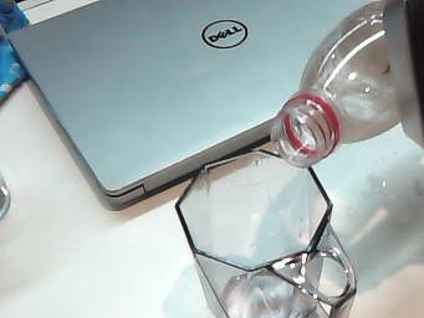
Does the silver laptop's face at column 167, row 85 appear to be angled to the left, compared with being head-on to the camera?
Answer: yep
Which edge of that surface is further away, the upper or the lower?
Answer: the upper edge
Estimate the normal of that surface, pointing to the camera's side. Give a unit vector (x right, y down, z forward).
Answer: [-0.11, -0.70, -0.70]
